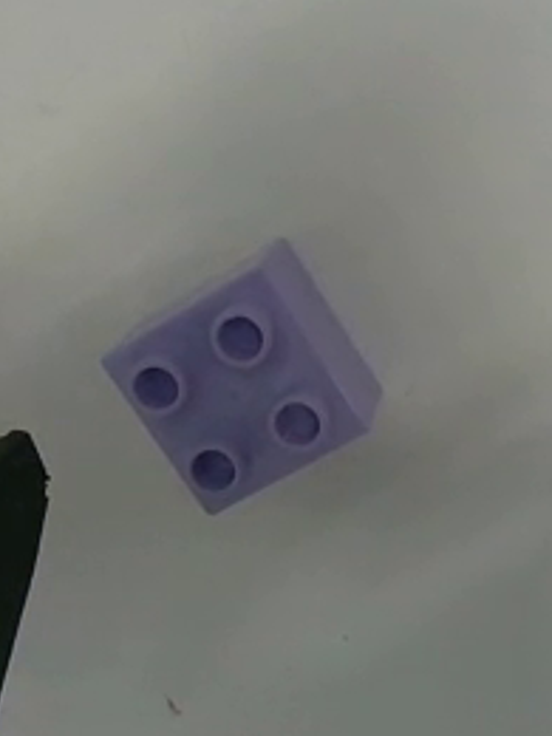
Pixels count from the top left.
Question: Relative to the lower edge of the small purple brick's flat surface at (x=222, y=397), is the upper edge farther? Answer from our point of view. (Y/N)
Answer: N

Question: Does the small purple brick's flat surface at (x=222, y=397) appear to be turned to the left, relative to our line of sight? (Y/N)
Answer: Y

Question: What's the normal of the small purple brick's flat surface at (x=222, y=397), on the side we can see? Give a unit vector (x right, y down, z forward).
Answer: [-0.16, 0.33, -0.93]

